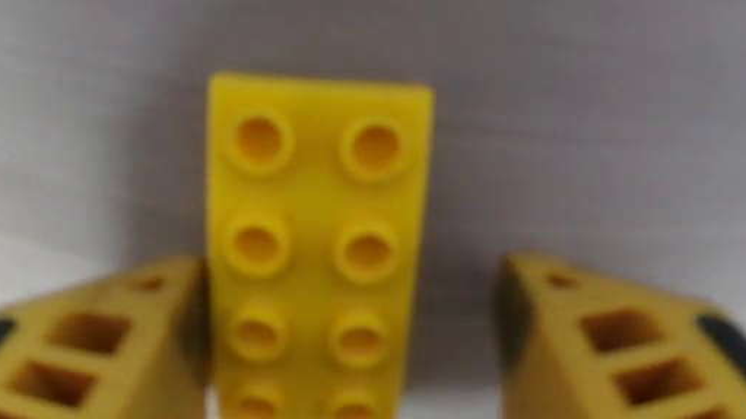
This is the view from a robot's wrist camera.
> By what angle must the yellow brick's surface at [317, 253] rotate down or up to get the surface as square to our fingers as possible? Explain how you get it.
Normal (right, down, forward): [0.04, 0.34, -0.94]
Fingers: [-0.02, -0.75, 0.66]
Result: turn it 29° down
